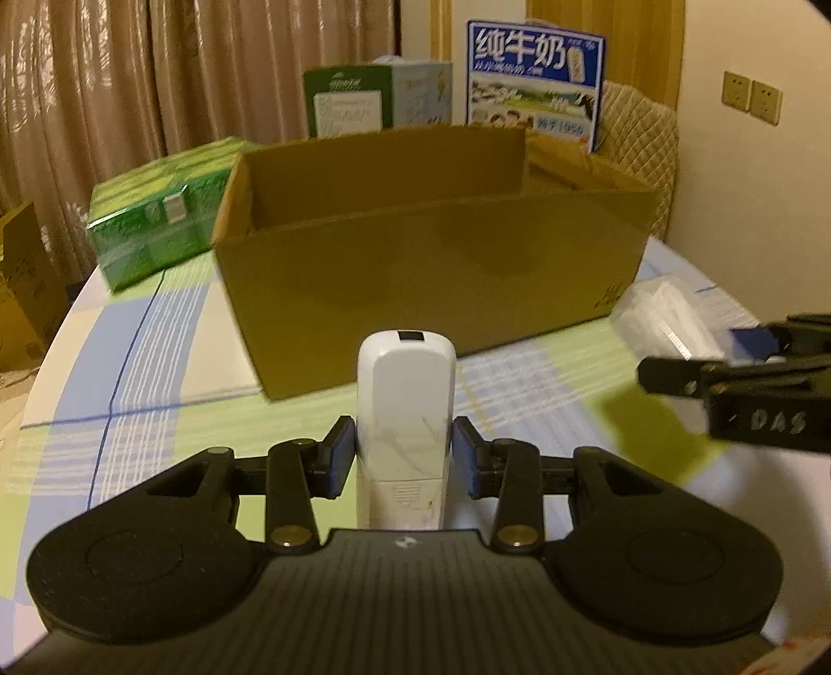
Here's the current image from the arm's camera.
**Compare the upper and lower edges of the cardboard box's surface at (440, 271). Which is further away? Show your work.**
Normal (right, down, forward): x=0.33, y=0.65, z=-0.68
Result: the lower edge

